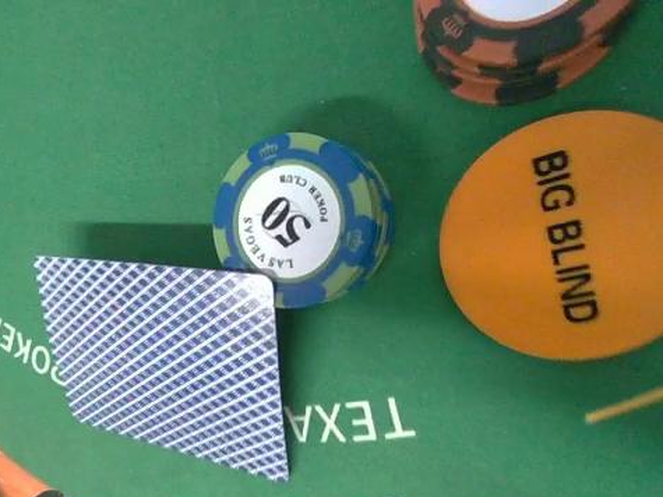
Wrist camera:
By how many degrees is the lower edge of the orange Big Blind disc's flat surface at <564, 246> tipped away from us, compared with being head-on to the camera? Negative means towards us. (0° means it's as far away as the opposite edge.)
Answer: 0
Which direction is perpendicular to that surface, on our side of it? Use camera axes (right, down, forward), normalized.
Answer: x=-0.36, y=0.01, z=-0.93
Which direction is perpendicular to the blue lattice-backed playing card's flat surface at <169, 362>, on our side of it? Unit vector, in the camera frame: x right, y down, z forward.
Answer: x=-0.35, y=0.27, z=-0.90
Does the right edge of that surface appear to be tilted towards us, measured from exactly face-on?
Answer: yes
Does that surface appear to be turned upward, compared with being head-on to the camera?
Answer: no
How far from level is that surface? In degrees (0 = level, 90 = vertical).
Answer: 15°
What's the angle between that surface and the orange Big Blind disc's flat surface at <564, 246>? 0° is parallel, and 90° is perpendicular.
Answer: 15°
